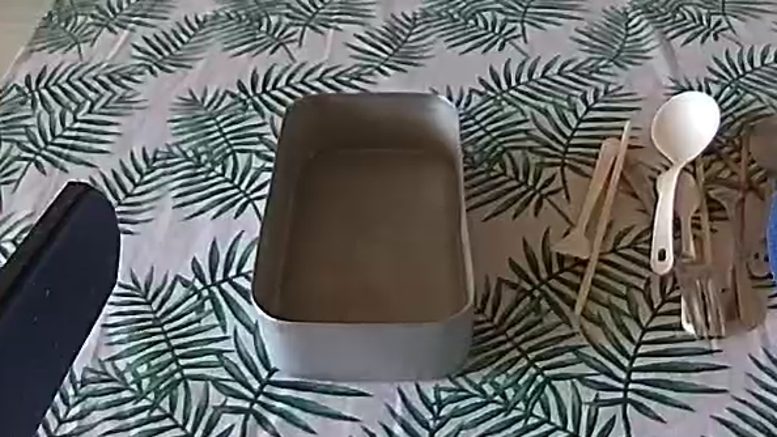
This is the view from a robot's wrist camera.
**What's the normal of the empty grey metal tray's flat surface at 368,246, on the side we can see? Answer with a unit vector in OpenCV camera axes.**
(-0.03, -0.69, -0.72)

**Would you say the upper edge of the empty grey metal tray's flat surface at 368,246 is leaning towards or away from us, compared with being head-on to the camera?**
Away.

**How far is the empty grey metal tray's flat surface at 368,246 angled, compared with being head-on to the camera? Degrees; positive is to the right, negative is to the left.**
-4

